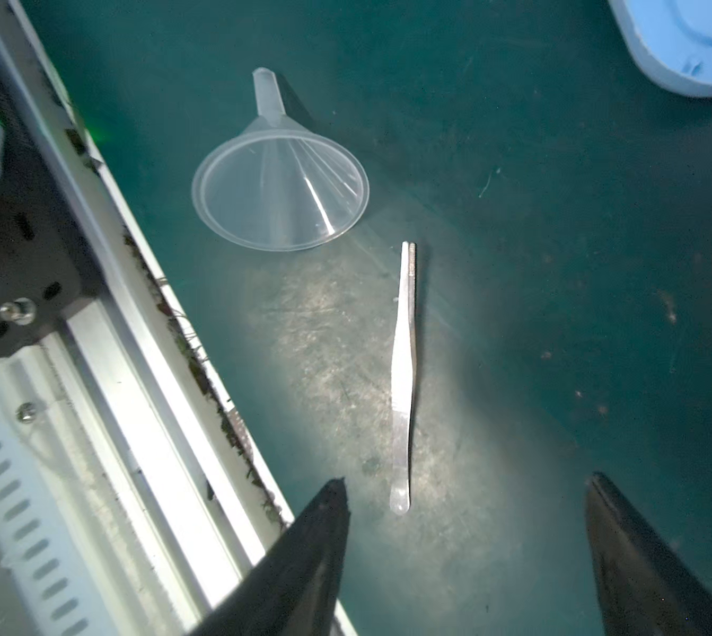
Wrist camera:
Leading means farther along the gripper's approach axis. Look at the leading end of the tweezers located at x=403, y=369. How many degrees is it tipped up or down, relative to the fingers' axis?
63 degrees up
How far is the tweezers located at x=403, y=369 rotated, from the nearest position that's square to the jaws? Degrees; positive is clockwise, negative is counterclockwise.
3
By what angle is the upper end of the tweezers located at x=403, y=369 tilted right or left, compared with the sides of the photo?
2 degrees right
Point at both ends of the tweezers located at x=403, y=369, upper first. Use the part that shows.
x=408, y=242 and x=397, y=514
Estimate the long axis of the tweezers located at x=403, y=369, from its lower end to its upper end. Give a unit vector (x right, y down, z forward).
[0.03, -1.00, -0.07]
